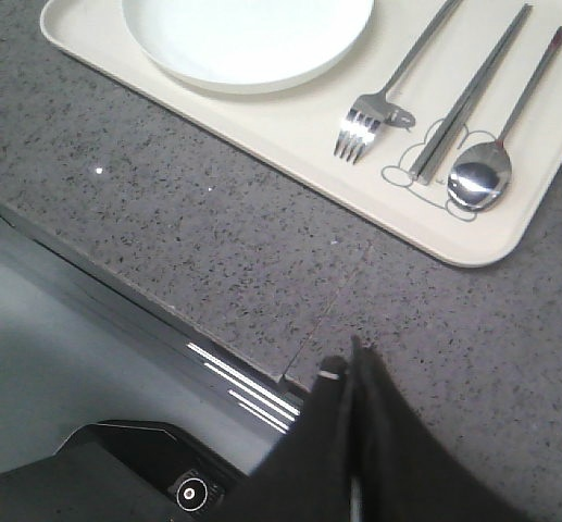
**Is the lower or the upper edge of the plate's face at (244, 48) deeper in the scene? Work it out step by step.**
Normal (right, down, forward): (-0.10, -0.43, -0.90)
Result: Upper.

